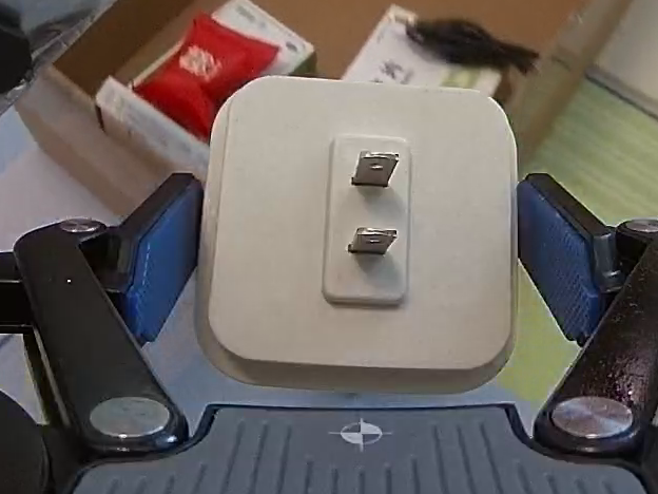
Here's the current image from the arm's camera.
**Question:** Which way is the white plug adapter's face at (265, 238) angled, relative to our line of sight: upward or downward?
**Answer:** upward

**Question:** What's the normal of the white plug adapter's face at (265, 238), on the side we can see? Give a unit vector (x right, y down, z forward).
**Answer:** x=0.02, y=-0.18, z=-0.98

